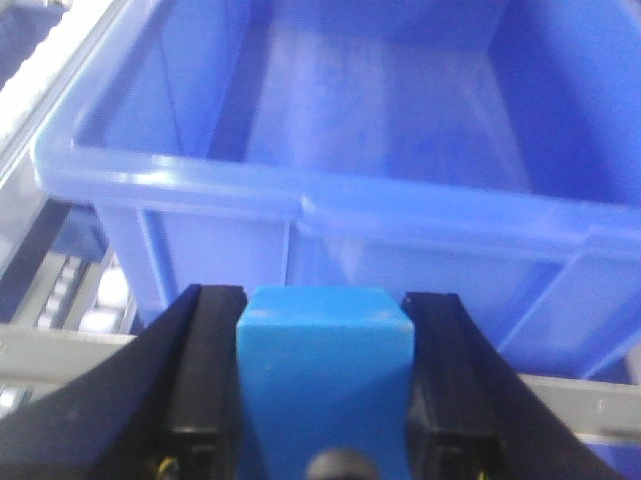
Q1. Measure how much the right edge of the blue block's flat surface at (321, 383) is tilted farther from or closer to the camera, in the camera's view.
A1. 1 degree farther.

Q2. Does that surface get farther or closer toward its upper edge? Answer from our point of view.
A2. Closer.

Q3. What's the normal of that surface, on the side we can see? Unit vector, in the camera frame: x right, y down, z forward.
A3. x=0.02, y=0.21, z=-0.98

